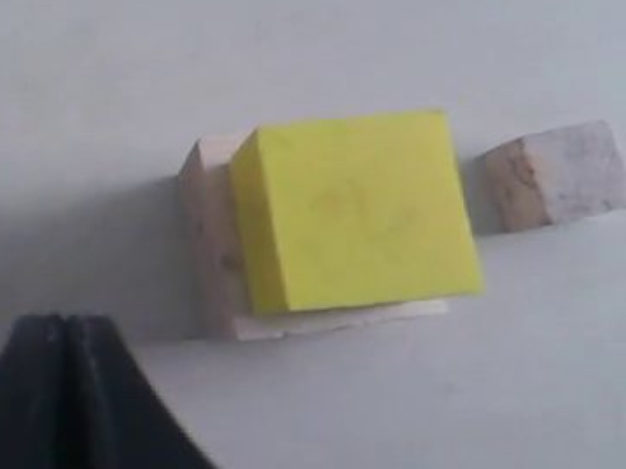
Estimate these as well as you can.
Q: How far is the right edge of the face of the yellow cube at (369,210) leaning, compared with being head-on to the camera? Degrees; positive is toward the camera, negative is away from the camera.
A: -17
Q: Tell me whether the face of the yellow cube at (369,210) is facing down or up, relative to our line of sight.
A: up
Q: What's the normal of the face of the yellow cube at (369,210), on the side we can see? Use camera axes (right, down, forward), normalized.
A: x=0.23, y=-0.15, z=-0.96
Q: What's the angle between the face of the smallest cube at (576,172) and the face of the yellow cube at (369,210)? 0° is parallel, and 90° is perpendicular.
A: 2 degrees
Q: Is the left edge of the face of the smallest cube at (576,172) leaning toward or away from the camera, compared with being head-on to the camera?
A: toward the camera
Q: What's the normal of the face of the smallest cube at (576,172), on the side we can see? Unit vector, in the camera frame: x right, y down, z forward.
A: x=0.24, y=-0.11, z=-0.96
